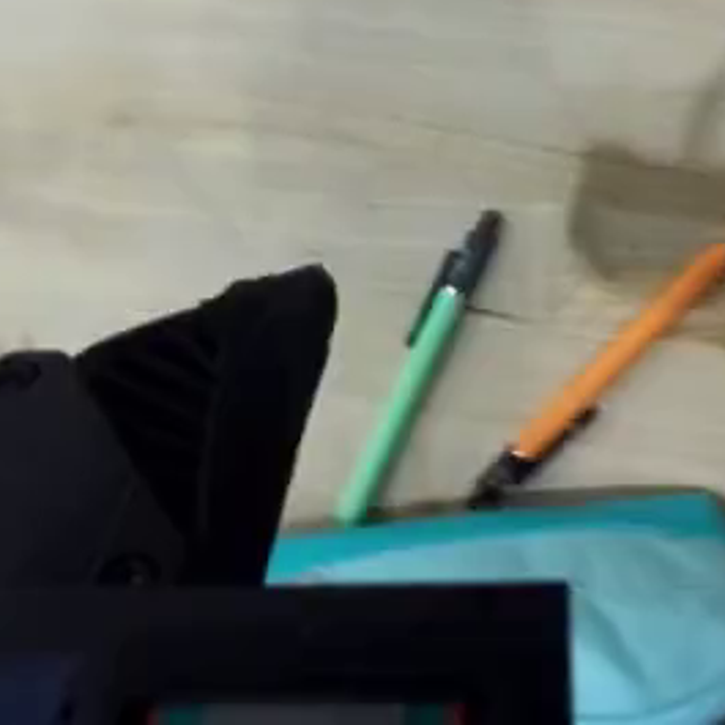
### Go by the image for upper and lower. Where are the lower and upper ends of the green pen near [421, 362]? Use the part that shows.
[349, 525] and [489, 208]

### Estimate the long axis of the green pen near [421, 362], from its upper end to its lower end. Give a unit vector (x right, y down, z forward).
(-0.34, 0.84, 0.43)

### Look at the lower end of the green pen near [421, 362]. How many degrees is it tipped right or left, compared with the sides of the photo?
Left by 24 degrees.

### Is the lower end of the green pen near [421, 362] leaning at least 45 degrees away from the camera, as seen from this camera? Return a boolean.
False

